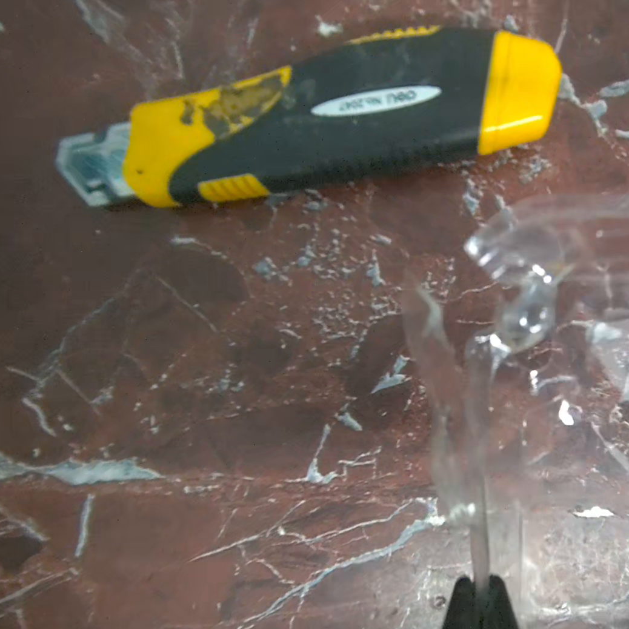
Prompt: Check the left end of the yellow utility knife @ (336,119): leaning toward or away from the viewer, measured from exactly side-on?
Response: Away.

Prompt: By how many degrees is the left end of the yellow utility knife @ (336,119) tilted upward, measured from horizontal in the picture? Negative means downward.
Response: -13

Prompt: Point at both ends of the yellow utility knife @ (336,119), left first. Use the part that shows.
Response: (67,182) and (560,66)

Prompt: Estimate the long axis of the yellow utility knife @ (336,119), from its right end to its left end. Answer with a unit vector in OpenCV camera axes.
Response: x=-0.92, y=0.24, z=0.32

